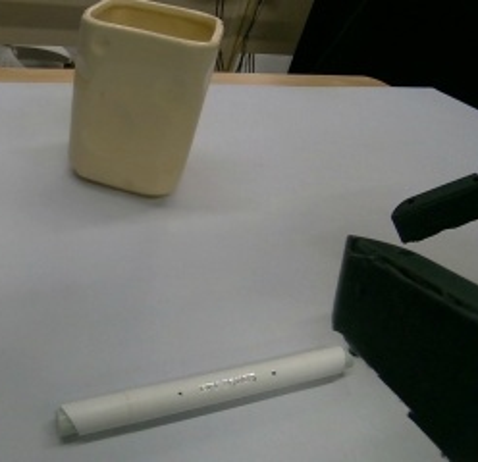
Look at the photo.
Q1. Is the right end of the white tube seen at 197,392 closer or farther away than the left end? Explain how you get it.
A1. Ends: right 350,357; left 56,423
Axis, left to right (right, down, forward): x=0.81, y=-0.08, z=0.58
Result: Farther away.

